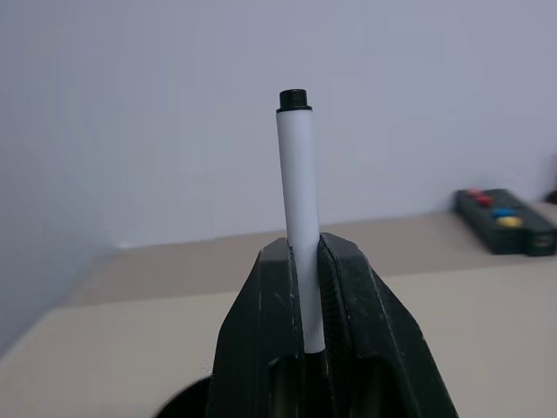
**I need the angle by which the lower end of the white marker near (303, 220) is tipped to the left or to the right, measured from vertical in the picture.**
Right by 5°

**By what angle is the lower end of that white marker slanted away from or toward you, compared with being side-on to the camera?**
Away by 6°

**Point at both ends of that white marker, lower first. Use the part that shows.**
(314, 352) and (291, 89)

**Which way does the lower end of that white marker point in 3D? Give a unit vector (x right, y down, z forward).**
(0.09, 0.99, 0.05)

